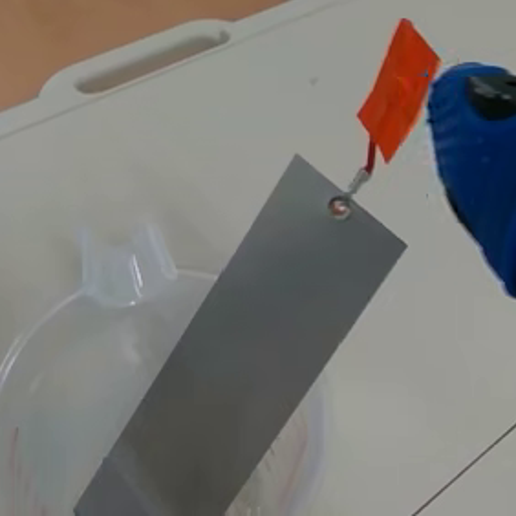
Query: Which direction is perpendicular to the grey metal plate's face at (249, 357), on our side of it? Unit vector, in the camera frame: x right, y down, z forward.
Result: [-0.52, 0.11, -0.84]
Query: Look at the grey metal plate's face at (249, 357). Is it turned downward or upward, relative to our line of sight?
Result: Downward.
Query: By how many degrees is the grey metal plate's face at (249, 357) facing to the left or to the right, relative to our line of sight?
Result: 33° to the left.
